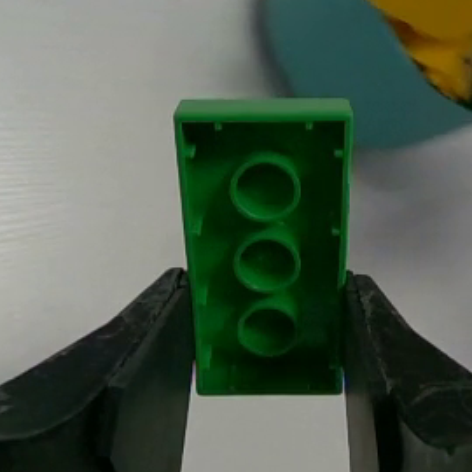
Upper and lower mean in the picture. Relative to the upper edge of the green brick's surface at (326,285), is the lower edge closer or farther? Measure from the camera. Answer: farther
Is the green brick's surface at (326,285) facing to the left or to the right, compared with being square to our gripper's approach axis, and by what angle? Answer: to the right by 1°
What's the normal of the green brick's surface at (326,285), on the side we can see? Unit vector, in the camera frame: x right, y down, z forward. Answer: (-0.08, 0.41, -0.91)
